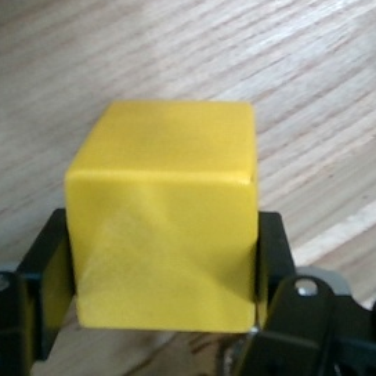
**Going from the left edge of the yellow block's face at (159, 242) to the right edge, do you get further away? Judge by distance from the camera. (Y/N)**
N

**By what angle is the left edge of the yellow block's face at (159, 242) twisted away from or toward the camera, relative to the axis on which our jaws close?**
Away by 5°.

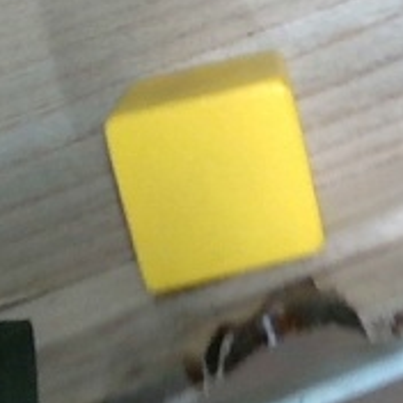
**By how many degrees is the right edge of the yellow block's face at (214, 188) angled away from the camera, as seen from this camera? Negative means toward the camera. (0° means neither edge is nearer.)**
-3

